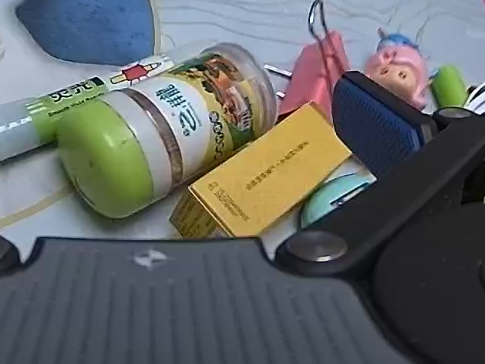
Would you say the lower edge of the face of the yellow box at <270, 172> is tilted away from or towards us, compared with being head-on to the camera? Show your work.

Normal (right, down, forward): x=0.35, y=-0.41, z=-0.84
Result: towards

